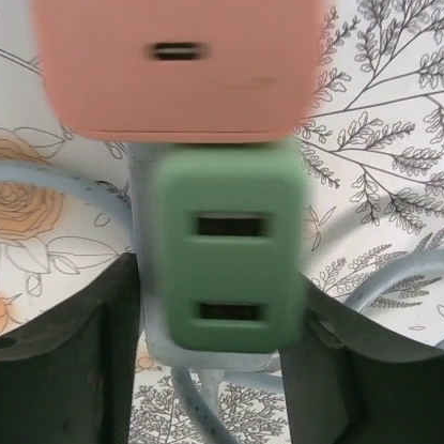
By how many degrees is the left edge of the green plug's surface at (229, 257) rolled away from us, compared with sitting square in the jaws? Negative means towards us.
1

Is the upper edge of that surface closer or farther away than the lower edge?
closer

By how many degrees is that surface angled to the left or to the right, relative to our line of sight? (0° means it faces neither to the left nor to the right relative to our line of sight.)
to the right by 1°

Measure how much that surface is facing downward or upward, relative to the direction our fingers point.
upward by 21°

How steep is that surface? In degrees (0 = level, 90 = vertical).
6°

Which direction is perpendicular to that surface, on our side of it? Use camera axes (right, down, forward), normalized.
x=0.00, y=0.50, z=-0.86

